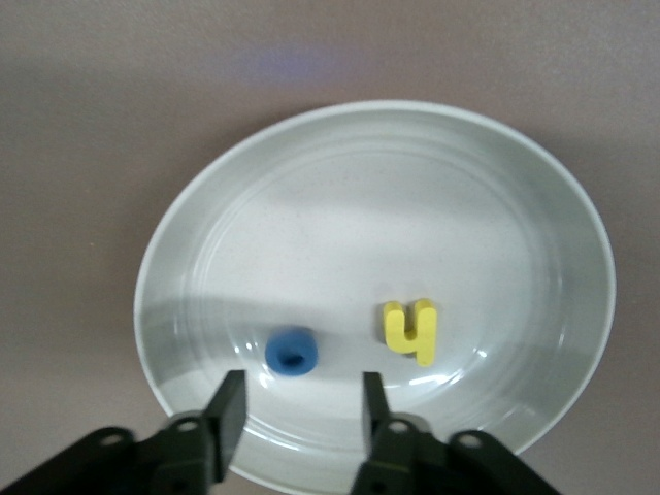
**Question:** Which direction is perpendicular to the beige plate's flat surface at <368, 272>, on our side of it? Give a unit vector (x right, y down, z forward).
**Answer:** (0.02, 0.41, -0.91)

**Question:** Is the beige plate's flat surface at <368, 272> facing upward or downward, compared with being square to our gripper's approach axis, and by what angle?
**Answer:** Down by 18°.

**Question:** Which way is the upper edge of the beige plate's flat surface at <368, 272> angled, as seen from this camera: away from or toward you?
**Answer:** Toward.

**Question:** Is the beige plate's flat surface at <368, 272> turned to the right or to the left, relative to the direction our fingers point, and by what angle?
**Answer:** Right by 1°.

